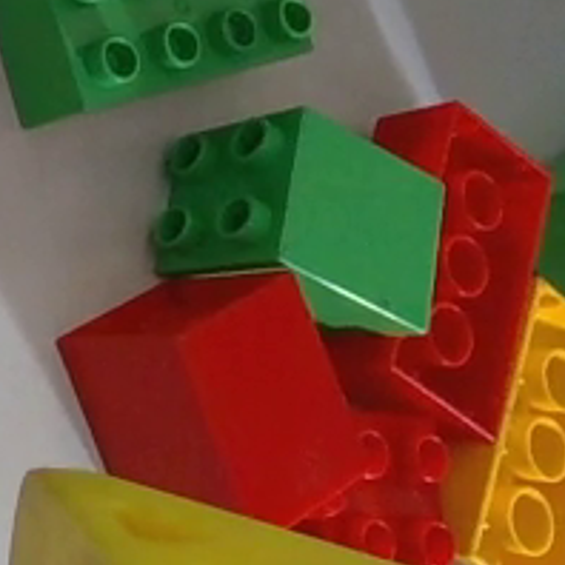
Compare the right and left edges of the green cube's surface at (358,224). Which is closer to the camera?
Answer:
the left edge
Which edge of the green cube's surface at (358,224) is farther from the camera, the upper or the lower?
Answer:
the upper edge
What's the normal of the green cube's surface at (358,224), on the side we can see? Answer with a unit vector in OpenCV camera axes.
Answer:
(0.74, -0.10, -0.67)
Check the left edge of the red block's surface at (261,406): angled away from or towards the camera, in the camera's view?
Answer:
towards the camera
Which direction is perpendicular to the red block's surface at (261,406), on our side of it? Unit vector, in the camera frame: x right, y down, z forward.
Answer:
(0.73, -0.10, -0.67)
